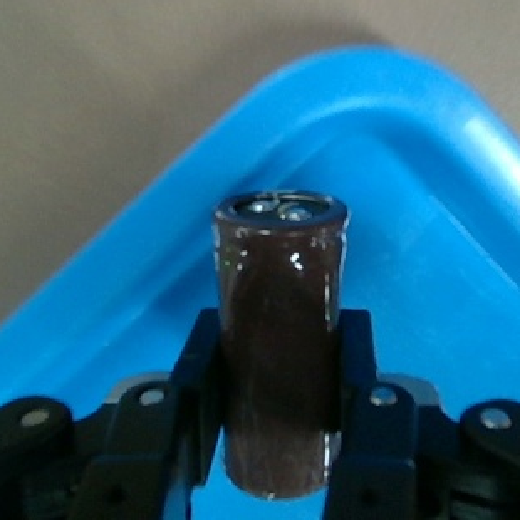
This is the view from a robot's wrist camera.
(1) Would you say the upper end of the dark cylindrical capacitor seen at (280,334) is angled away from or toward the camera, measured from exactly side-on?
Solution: toward
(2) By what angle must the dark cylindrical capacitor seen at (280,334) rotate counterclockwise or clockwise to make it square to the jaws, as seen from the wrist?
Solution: 0°
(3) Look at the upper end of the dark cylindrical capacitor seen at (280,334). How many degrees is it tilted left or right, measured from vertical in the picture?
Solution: 2° left
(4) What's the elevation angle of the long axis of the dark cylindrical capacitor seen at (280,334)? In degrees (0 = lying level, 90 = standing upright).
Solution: 0°
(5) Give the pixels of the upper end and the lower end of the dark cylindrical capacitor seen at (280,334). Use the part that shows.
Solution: (275,190) and (286,499)
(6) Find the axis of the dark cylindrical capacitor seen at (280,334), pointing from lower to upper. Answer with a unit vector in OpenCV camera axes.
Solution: (-0.05, -0.94, -0.35)
